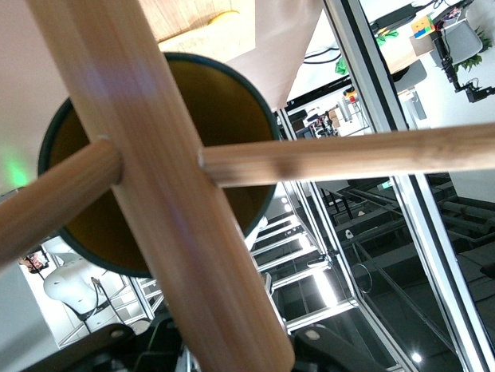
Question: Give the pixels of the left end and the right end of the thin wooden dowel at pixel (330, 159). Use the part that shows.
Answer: (201, 170) and (494, 146)

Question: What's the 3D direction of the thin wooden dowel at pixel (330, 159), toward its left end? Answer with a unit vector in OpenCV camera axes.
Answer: x=-0.99, y=0.07, z=0.11

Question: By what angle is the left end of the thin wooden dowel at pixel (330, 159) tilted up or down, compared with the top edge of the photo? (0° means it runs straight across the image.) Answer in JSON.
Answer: {"direction": "down", "degrees": 5}

